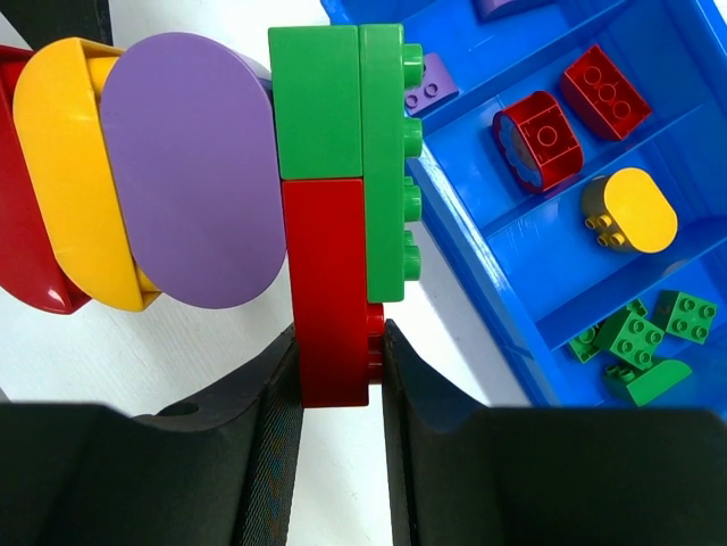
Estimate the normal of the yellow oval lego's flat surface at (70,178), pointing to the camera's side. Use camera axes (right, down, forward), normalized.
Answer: (0.03, 0.29, -0.96)
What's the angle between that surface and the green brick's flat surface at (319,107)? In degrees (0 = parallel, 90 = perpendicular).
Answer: 1°.
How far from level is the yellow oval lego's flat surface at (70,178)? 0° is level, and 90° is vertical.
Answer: 16°.
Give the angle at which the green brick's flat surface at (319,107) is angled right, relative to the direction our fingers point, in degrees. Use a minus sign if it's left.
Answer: 2
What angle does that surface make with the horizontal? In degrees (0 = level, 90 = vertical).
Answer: 14°.
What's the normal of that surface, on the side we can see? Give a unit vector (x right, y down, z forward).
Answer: (0.03, 0.26, -0.96)
